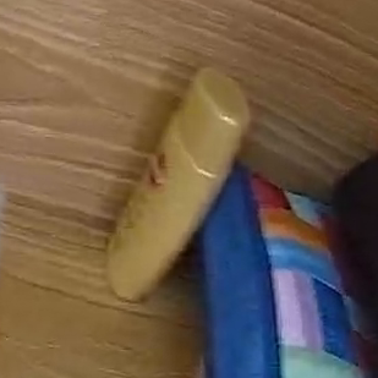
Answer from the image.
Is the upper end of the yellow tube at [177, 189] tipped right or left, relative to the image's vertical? Right.
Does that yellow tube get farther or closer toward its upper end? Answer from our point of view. Closer.
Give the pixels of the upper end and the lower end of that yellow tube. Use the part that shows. [232, 77] and [115, 298]
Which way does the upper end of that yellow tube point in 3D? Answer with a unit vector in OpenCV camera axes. [0.43, -0.75, -0.51]
